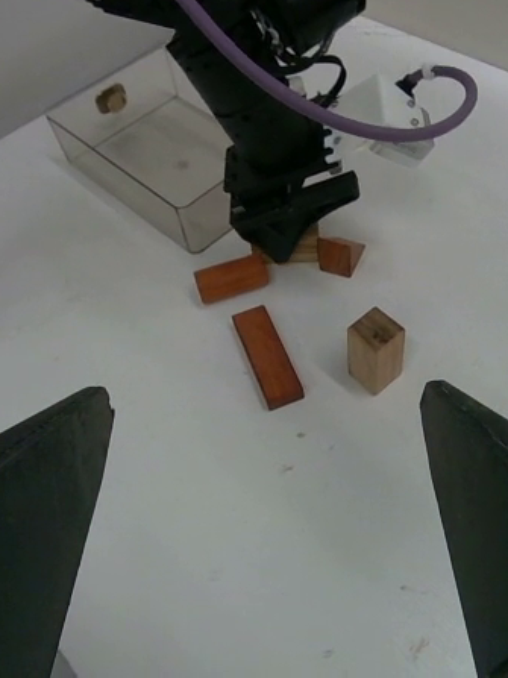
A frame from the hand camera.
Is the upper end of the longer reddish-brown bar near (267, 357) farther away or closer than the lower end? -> Farther away.
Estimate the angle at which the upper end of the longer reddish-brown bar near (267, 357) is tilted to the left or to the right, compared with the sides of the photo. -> To the left by 23°.
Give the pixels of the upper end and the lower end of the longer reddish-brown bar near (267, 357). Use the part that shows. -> (248, 310) and (287, 404)
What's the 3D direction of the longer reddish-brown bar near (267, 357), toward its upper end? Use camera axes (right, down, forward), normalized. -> (-0.31, -0.76, 0.57)
